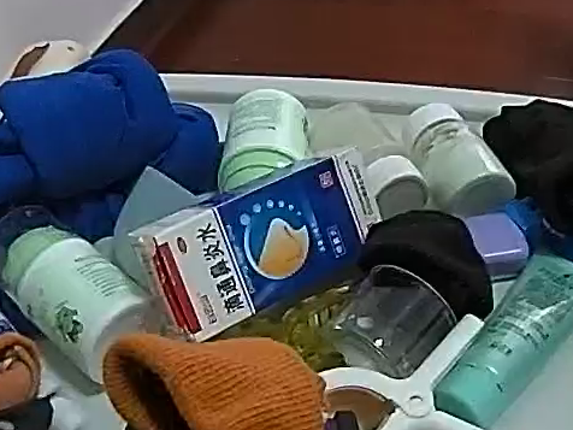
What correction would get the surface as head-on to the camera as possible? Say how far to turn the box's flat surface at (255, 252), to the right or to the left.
Turn it 29 degrees left.
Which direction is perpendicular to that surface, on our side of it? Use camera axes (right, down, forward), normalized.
x=0.52, y=-0.06, z=-0.85
